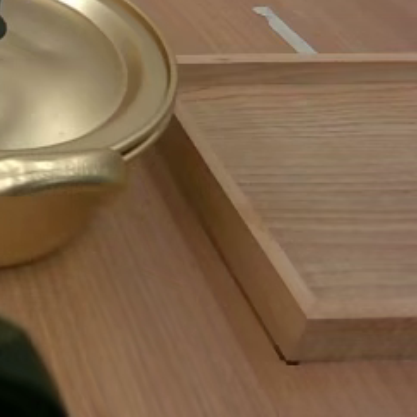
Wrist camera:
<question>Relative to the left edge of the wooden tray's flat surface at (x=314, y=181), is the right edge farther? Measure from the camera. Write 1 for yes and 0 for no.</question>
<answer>1</answer>
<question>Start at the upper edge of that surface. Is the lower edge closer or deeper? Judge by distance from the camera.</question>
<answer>Closer</answer>
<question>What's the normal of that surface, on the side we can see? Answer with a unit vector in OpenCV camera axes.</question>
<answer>[0.28, -0.70, -0.66]</answer>
